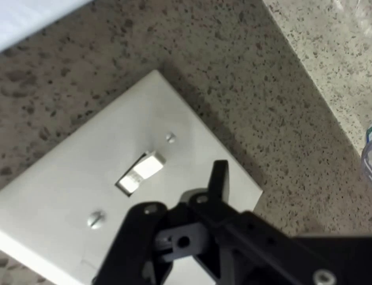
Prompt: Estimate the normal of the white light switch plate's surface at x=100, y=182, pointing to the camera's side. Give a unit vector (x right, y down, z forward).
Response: [0.53, -0.23, -0.82]

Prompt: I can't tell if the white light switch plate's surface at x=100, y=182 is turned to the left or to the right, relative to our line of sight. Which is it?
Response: right

